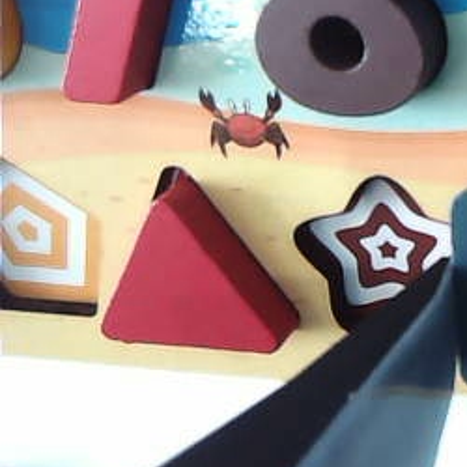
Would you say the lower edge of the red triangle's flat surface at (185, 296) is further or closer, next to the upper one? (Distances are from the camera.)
further

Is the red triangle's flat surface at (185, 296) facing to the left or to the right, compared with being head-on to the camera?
left

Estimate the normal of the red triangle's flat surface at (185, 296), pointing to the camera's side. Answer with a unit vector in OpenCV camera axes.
(-0.48, 0.45, -0.75)

